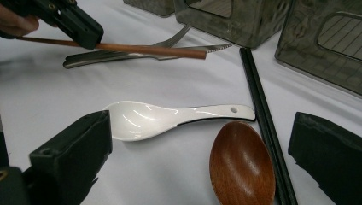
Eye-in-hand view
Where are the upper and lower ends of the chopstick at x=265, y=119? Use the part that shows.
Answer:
x=243, y=47 and x=290, y=204
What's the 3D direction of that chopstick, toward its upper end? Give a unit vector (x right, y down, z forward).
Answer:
x=0.05, y=-0.75, z=0.65
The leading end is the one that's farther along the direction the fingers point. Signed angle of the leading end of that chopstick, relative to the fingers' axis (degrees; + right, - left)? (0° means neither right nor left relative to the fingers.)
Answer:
4
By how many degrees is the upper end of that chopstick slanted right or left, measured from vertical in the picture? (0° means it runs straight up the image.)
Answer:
17° left
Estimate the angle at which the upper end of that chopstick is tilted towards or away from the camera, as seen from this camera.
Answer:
39° away
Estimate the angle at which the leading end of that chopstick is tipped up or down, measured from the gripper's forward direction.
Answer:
31° up
